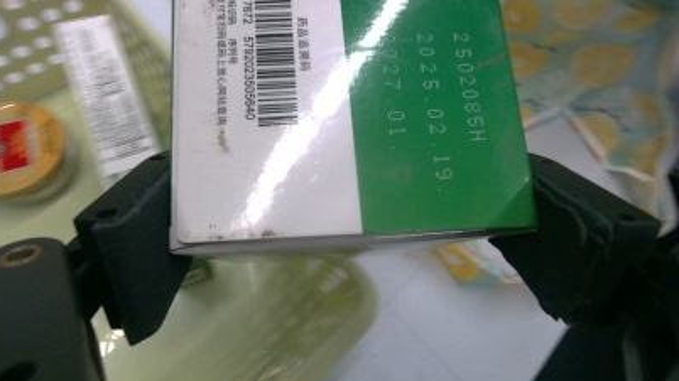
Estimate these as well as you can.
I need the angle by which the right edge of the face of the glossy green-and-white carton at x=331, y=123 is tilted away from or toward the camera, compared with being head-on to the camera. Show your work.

Normal (right, down, forward): (0.10, -0.24, -0.97)
Result: away from the camera by 5°

